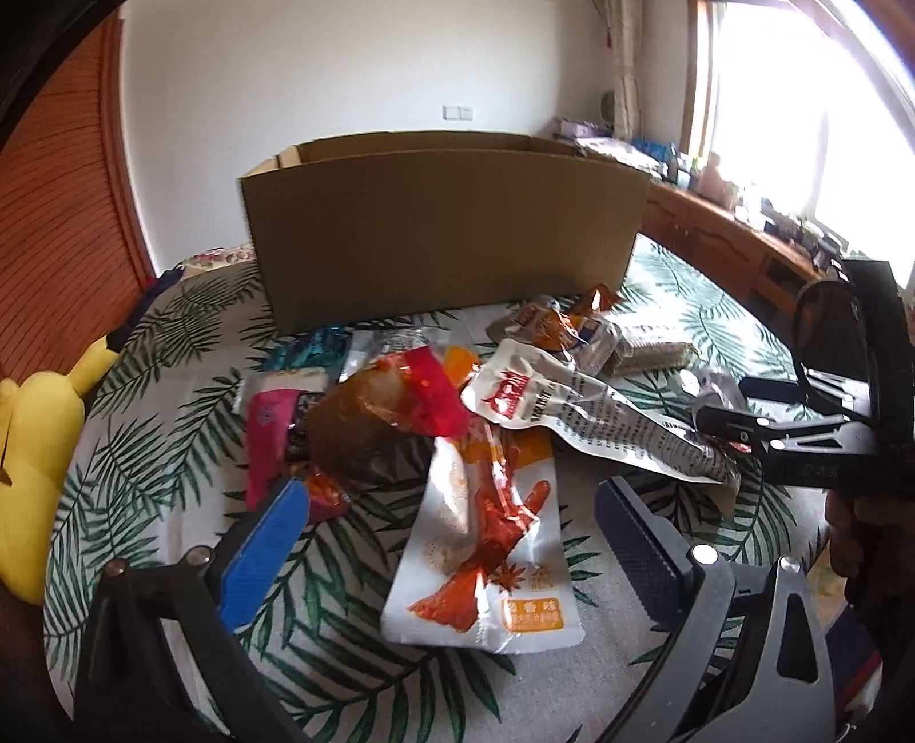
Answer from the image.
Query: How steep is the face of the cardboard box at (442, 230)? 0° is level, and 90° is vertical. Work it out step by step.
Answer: Normal (right, down, forward): x=0.28, y=0.69, z=-0.67
Up: x=0.03, y=-0.74, z=-0.68
Result: 87 degrees.
